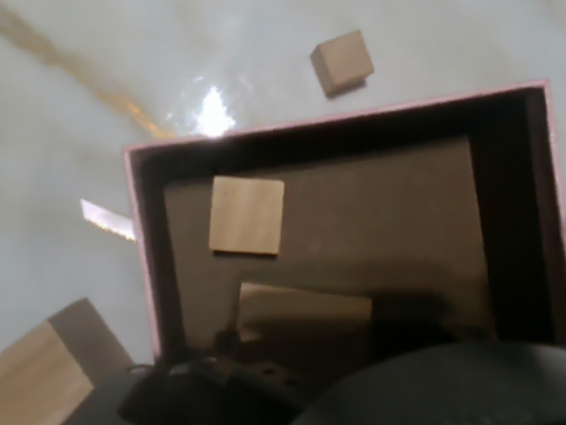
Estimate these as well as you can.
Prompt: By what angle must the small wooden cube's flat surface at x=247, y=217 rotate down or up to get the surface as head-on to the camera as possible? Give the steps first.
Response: Normal (right, down, forward): x=0.08, y=0.05, z=-1.00
Result: Turn it 3 degrees up.

